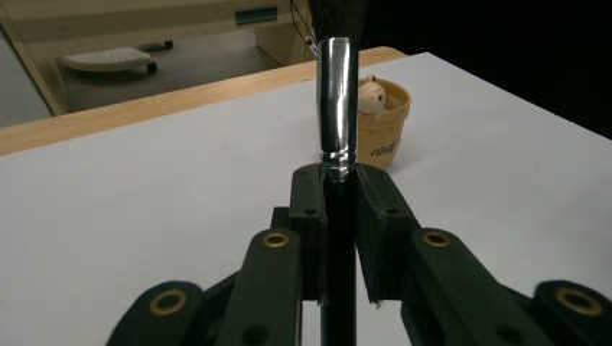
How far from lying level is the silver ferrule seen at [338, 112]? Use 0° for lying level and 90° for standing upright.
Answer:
50 degrees
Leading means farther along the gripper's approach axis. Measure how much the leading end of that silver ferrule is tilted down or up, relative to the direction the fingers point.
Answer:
up by 75 degrees
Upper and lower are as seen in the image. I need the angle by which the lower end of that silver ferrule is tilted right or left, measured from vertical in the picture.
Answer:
0 degrees
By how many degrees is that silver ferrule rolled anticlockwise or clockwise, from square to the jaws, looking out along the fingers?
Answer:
0 degrees
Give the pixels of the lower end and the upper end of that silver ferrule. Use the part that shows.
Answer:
[338, 180] and [338, 37]
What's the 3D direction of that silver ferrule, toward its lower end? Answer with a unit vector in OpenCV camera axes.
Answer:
[0.00, 1.00, 0.04]
